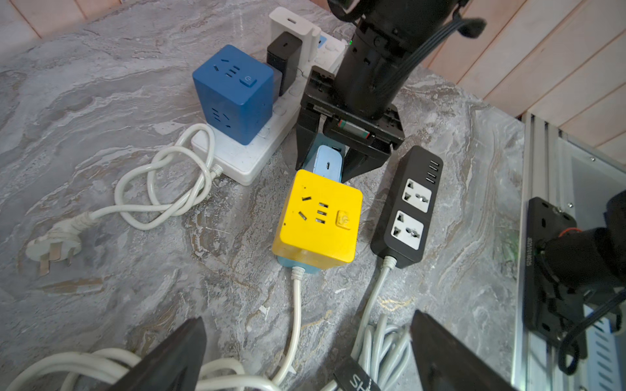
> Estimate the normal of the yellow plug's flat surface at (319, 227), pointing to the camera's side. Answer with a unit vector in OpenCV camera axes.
[0.23, -0.35, -0.91]
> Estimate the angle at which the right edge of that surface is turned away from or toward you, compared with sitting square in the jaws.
away by 12 deg
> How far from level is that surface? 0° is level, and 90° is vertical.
6 deg
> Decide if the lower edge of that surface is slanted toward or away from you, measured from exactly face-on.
toward
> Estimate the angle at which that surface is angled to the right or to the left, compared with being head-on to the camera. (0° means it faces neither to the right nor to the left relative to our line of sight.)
right by 15 deg
